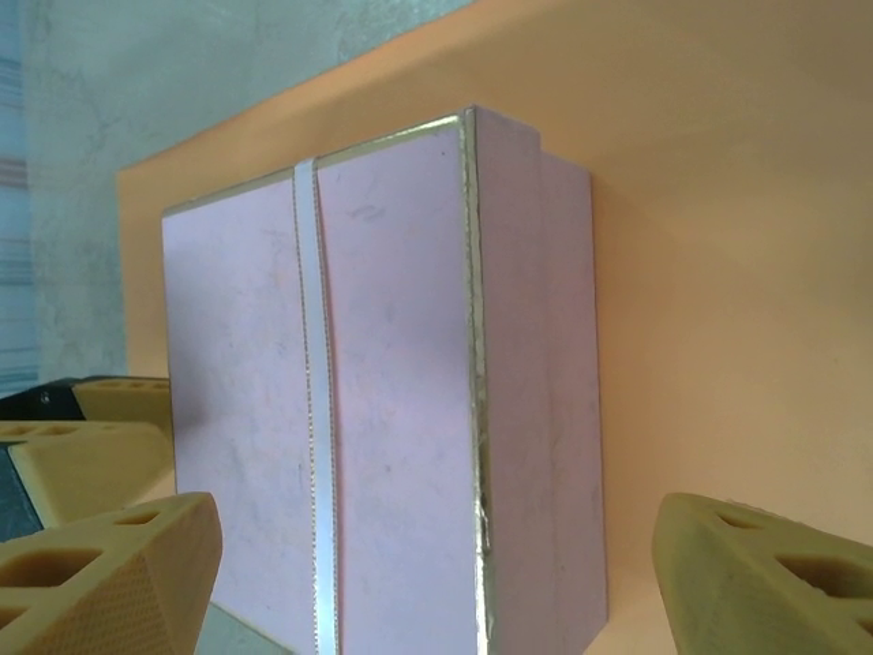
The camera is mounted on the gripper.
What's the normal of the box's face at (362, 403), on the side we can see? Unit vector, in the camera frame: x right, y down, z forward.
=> x=-0.63, y=0.06, z=-0.78
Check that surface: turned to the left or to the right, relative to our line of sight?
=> To the left
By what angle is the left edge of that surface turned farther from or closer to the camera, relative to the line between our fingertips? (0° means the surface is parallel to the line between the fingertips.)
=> Farther from the camera by 38 degrees
